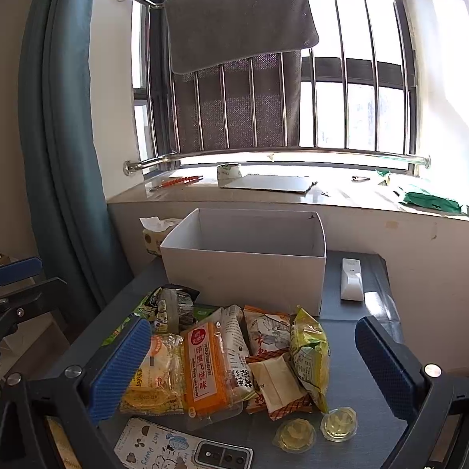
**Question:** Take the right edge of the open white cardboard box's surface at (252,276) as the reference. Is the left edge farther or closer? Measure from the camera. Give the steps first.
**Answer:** Normal (right, down, forward): (-0.28, 0.41, -0.87)
Result: farther

